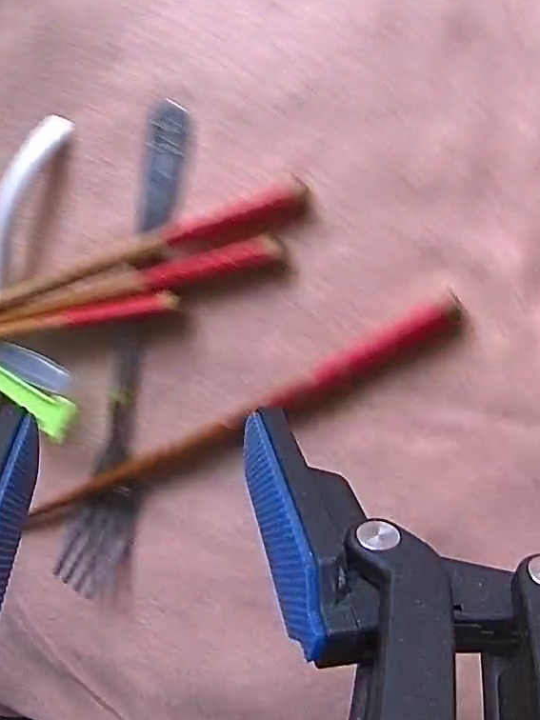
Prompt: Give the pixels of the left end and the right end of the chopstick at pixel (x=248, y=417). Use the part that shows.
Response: (x=27, y=515) and (x=459, y=301)

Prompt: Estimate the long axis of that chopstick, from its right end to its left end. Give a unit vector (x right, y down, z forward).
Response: (-0.77, 0.43, 0.48)

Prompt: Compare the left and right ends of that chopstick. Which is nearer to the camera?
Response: right

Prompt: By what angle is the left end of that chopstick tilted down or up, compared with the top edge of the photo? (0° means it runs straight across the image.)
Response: 26° down

